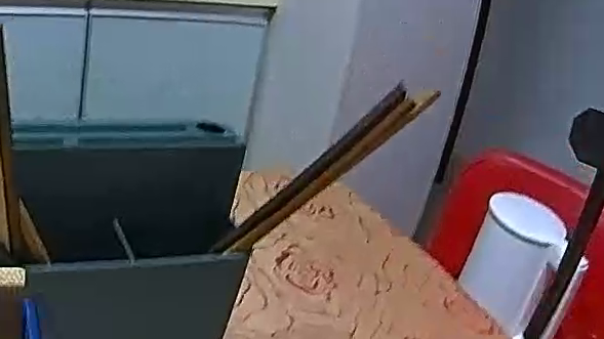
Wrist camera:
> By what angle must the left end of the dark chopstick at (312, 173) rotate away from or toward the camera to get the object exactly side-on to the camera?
Turn it toward the camera by 11 degrees
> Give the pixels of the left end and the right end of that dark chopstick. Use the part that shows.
(213, 253) and (406, 89)
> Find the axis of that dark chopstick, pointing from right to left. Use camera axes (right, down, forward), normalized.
x=-0.76, y=0.62, z=0.19
